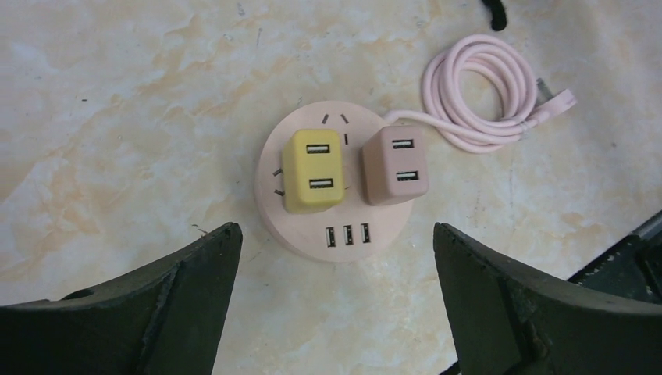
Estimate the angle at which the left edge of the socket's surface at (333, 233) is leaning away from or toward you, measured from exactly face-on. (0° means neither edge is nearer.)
17° toward.
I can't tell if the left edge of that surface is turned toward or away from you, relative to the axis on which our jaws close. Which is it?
Toward.
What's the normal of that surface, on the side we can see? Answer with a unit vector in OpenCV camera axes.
[0.29, -0.17, -0.94]
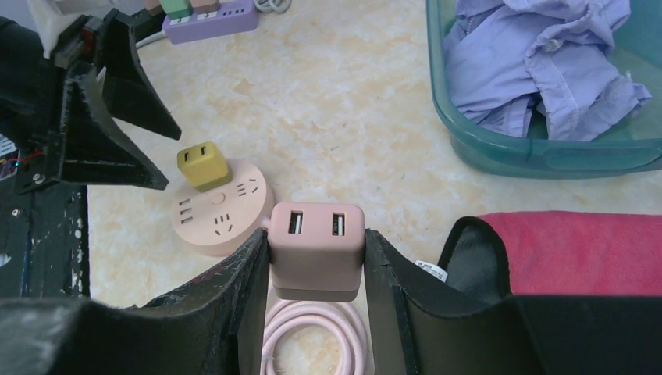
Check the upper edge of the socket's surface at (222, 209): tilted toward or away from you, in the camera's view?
Away.
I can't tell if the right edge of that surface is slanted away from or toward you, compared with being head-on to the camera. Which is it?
Toward.
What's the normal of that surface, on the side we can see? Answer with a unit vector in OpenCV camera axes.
[-0.15, -0.53, -0.84]
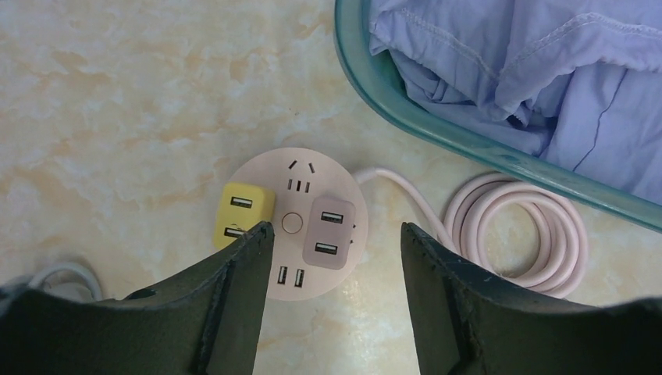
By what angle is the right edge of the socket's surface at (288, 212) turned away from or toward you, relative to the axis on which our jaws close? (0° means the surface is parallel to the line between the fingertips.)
2° away.
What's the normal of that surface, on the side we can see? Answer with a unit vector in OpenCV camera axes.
[0.01, -0.06, -1.00]
